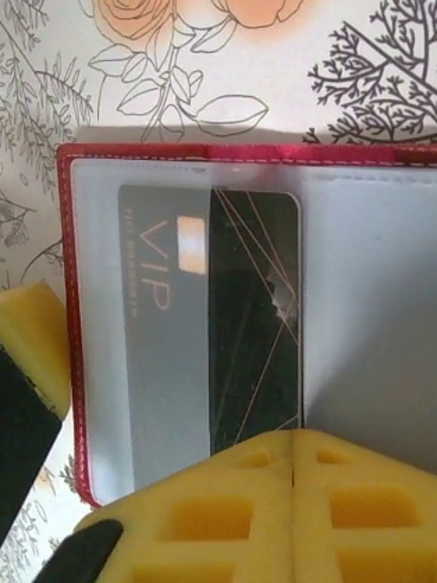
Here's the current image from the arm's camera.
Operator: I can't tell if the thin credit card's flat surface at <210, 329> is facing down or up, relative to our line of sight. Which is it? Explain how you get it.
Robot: Normal (right, down, forward): x=-0.68, y=0.19, z=-0.71
Result: down
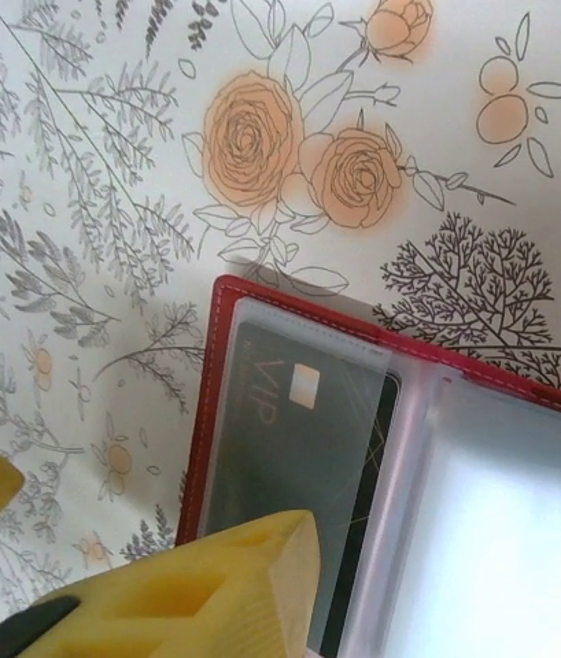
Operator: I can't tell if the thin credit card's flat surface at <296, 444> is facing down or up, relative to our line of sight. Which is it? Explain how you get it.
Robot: Normal (right, down, forward): x=-0.70, y=0.09, z=-0.71
Result: down
